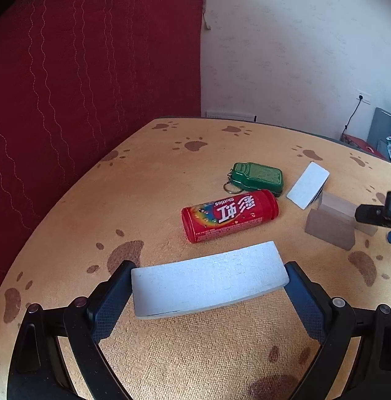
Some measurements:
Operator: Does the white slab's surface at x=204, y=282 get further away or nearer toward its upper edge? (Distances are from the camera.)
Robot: Further away.
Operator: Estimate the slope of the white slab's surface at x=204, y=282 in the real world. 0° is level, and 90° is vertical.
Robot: 9 deg.
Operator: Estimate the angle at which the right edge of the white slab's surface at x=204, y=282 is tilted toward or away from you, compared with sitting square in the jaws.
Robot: 0 deg.
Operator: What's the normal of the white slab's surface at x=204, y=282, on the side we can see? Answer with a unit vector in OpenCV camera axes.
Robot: [-0.04, -0.63, -0.77]
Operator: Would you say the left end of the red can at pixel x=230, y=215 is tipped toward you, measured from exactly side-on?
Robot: Yes.
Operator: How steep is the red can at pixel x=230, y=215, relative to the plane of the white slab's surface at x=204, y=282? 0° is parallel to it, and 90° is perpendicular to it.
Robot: 3 deg.
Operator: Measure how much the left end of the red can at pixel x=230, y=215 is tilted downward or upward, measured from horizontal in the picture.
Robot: Down by 17 deg.
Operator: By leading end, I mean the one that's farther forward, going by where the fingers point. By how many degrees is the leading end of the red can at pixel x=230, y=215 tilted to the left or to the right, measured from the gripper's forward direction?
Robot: Right by 71 deg.
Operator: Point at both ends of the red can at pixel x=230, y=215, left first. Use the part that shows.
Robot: x=184, y=229 and x=276, y=201
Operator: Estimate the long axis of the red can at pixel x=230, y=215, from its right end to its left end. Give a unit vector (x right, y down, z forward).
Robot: [-0.94, 0.25, -0.22]
